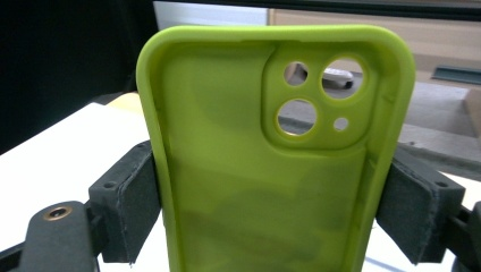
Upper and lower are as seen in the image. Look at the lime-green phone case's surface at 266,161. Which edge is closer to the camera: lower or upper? Upper.
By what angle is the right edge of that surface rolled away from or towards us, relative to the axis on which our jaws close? Towards by 4 degrees.
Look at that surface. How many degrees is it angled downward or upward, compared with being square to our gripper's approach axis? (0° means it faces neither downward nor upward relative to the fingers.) Down by 3 degrees.
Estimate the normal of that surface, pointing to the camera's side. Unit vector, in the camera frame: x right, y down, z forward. [-0.05, 0.35, -0.93]
